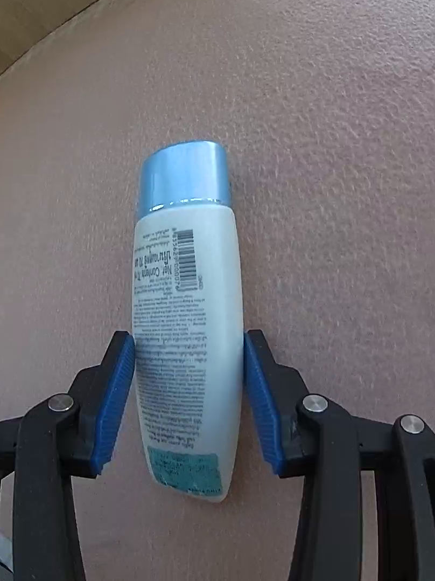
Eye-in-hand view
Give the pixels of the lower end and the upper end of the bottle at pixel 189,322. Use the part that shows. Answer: 191,502 and 187,141
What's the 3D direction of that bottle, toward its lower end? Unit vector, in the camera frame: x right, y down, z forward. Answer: [0.02, 1.00, -0.08]
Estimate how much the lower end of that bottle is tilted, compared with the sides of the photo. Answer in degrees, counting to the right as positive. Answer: 1
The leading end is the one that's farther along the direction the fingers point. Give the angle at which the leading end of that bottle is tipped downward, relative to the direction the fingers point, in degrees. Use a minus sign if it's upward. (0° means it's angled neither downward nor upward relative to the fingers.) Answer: -64
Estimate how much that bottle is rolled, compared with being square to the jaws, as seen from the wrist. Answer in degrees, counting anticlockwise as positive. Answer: 1
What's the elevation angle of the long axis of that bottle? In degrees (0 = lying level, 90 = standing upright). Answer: 4°.
